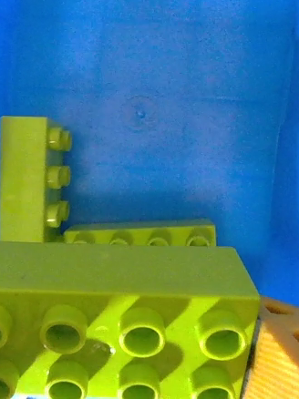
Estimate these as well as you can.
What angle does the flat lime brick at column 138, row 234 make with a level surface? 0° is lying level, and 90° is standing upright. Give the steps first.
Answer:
Ends: right column 216, row 233; left column 64, row 235
Axis, left to right (right, down, forward): x=1.00, y=-0.03, z=0.01
Up: x=0.00, y=0.09, z=-1.00
Result: 1 deg.
